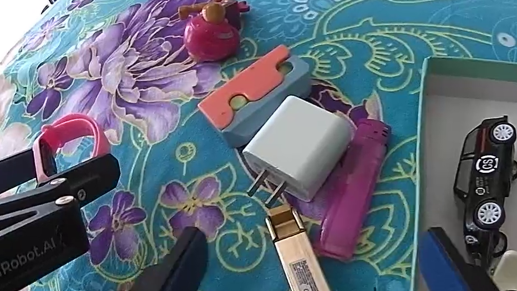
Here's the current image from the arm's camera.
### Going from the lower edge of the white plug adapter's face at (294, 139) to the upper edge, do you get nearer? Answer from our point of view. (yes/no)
No

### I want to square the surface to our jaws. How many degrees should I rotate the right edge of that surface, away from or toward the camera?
Turn it 5° away from the camera

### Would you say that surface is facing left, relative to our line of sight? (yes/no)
Yes

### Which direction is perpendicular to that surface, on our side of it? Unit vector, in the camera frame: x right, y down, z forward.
(-0.21, -0.52, -0.83)

